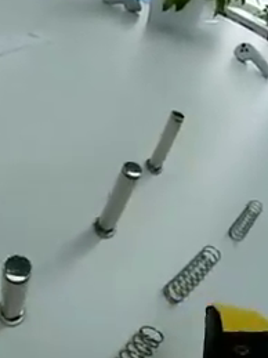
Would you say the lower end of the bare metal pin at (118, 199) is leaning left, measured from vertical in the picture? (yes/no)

yes

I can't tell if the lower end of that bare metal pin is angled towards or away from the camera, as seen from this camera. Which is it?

away

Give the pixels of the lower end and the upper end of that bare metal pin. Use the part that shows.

(100, 235) and (134, 162)

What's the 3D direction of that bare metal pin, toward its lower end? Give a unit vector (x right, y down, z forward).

x=-0.33, y=0.68, z=0.65

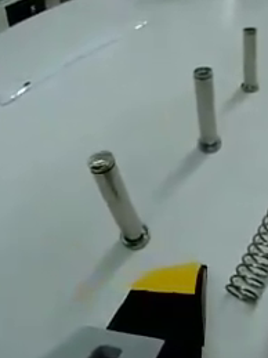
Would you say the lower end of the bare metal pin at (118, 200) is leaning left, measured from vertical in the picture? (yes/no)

no

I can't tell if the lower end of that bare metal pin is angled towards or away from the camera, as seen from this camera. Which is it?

away

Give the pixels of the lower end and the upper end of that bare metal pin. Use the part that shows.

(141, 247) and (97, 152)

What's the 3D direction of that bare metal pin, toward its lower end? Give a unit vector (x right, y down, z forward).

x=0.24, y=0.68, z=0.69

